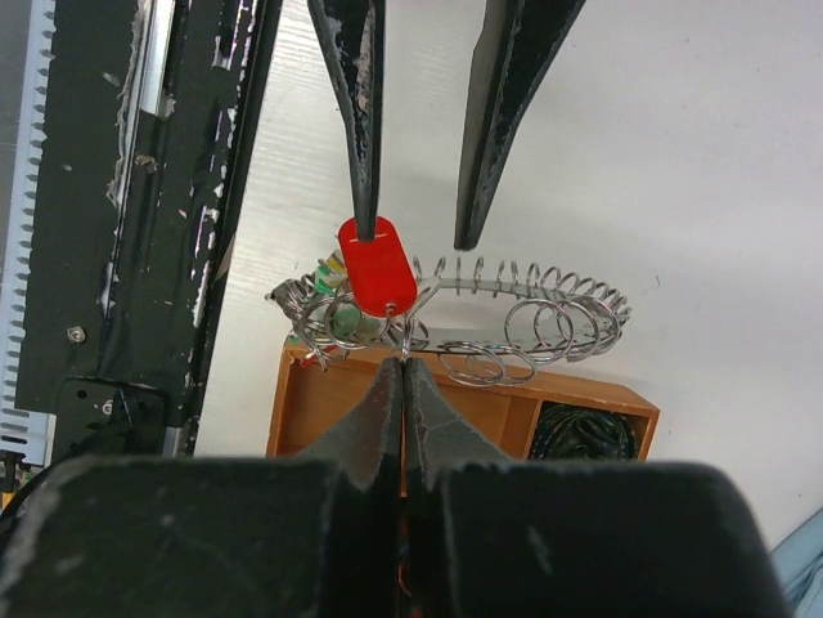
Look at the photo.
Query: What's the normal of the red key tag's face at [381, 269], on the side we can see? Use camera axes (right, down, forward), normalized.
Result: [0.07, -0.44, -0.90]
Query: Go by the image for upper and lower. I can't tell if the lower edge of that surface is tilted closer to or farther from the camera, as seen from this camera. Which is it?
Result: closer to the camera
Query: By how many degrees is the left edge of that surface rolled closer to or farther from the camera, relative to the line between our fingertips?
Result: 4 deg closer to the camera
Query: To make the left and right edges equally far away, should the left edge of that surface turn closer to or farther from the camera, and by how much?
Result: turn it 1 deg farther from the camera
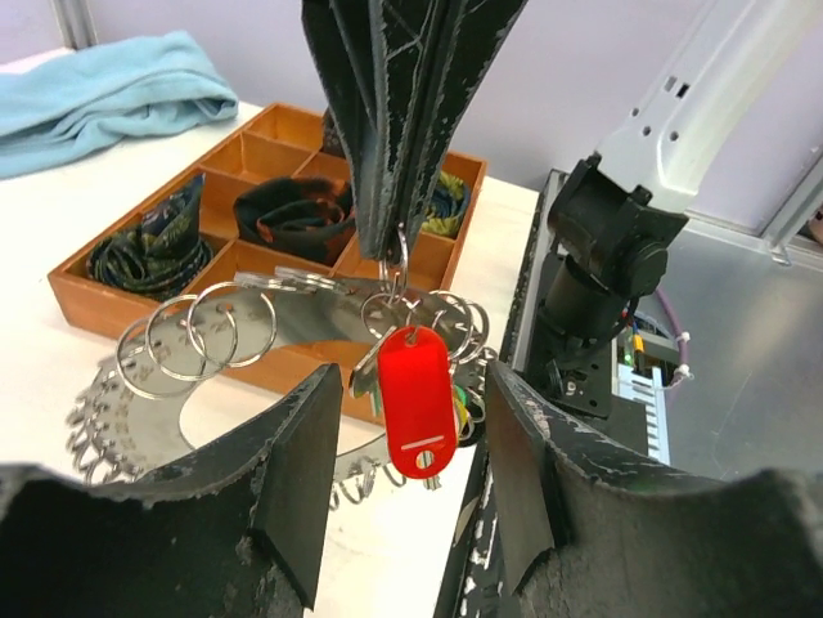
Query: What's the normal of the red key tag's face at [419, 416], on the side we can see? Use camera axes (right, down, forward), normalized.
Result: [0.14, 0.23, -0.96]
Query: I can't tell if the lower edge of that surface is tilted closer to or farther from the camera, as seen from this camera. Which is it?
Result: farther from the camera
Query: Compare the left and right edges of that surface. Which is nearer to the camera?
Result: the left edge
